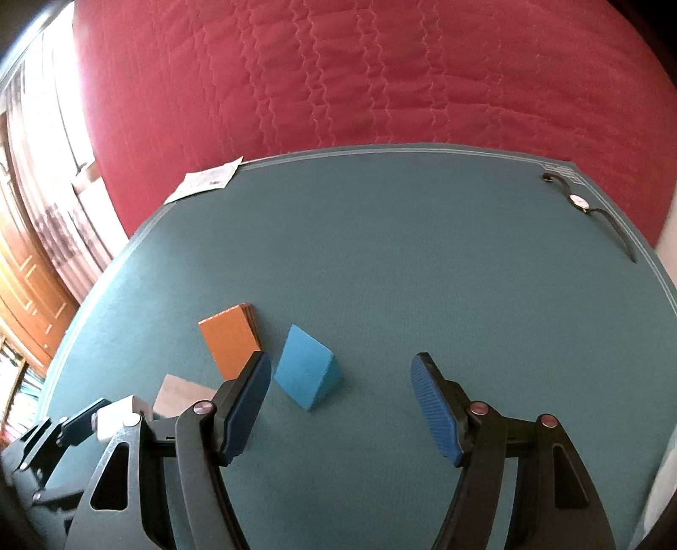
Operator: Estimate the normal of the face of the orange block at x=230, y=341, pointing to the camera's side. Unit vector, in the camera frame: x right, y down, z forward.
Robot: (0.13, -0.03, -0.99)
